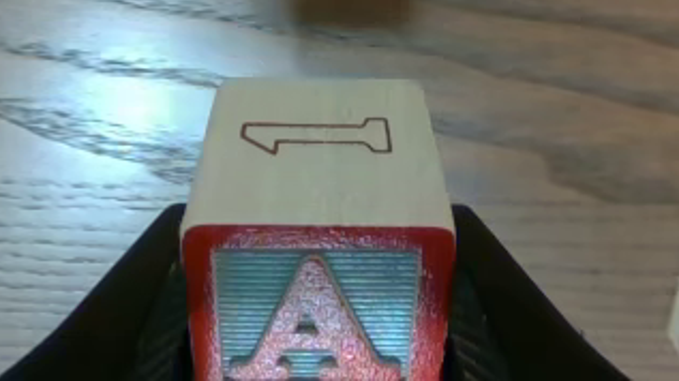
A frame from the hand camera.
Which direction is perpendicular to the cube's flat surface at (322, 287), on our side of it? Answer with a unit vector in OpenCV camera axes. (0.02, 0.52, -0.85)
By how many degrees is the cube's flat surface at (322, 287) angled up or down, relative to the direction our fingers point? 10 degrees up.
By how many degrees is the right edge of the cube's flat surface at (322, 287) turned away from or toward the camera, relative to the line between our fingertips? 1 degree toward the camera.
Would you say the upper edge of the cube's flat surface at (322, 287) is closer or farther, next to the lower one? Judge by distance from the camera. Closer.
